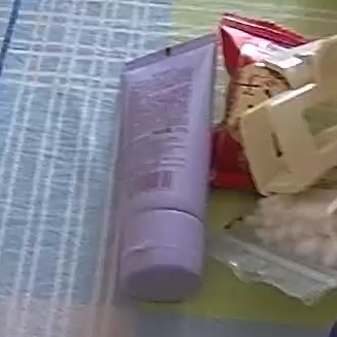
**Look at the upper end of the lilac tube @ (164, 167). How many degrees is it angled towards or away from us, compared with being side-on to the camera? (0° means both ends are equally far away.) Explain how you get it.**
Ends: upper (169, 33); lower (157, 301)
Axis, lower to upper (right, down, forward): (0.03, -0.78, 0.62)
Result: 40 deg away from us

